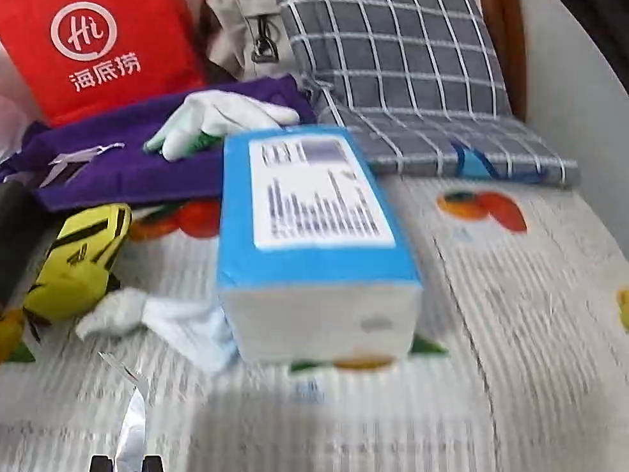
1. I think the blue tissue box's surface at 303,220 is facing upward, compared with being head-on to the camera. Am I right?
Yes
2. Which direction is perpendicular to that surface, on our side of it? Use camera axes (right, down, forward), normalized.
(-0.02, -0.78, -0.62)
